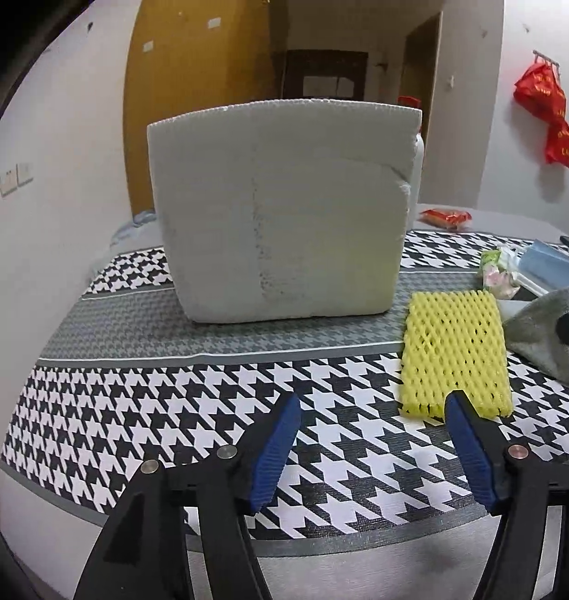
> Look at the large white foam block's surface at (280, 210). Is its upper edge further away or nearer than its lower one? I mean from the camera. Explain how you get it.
Normal (right, down, forward): [-0.04, 0.57, -0.82]
Result: nearer
